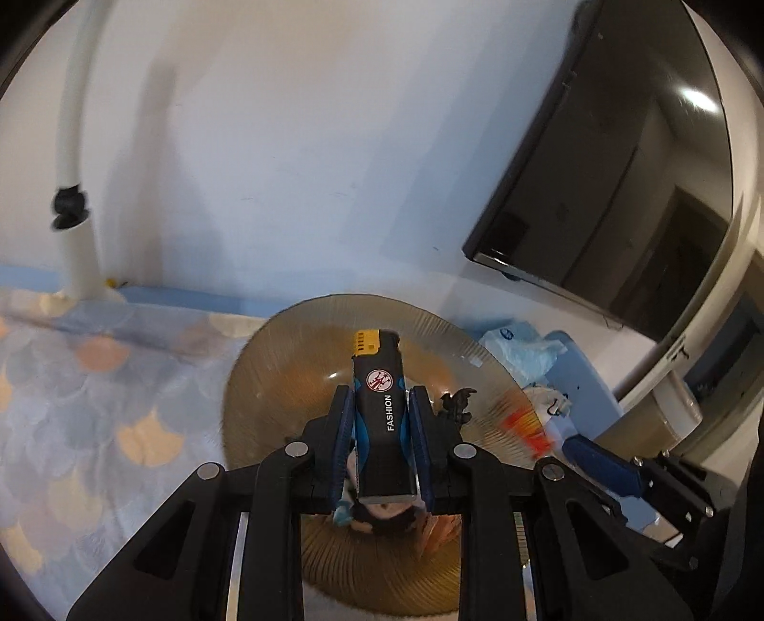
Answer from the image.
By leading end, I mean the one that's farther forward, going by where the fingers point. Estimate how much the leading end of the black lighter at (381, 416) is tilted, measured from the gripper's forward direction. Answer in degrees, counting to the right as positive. -4
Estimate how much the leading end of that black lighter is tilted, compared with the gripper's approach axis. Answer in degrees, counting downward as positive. -36
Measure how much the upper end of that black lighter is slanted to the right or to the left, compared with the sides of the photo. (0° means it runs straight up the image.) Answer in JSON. {"direction": "left", "degrees": 4}
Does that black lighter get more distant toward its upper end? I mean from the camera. Yep
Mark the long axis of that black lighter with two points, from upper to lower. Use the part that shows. (375, 329) and (388, 503)
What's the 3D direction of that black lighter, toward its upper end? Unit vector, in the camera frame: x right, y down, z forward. (-0.07, -0.76, 0.65)
